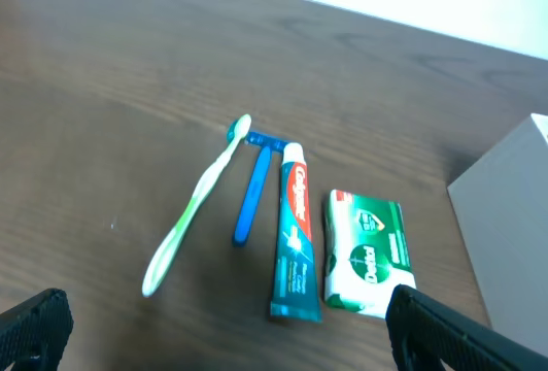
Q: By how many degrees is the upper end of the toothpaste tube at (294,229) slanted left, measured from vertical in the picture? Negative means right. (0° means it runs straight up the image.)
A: 1
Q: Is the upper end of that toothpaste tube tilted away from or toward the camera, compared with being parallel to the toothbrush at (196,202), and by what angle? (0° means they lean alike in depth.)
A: 10° toward the camera
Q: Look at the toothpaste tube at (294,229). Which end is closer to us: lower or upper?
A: The lower end
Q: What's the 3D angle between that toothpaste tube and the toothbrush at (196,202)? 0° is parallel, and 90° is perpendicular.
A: 20°
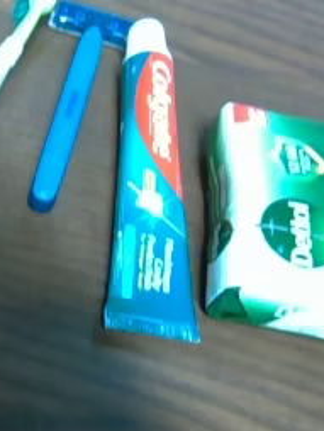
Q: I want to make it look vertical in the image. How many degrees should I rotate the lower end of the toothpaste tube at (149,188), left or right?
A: Turn it 1° left
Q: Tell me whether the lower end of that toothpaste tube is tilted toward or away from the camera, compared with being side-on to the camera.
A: Toward the camera
